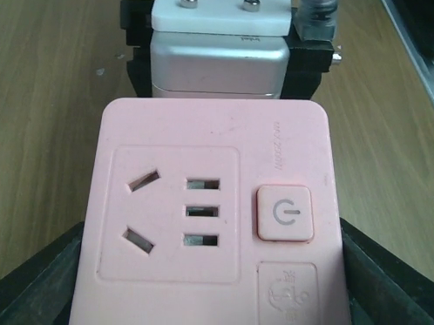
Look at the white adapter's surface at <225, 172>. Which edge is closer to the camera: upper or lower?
lower
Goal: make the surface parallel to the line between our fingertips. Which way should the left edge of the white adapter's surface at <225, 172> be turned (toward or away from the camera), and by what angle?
turn it 1 deg toward the camera
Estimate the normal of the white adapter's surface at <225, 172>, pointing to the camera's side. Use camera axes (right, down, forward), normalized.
[0.00, -0.28, -0.96]
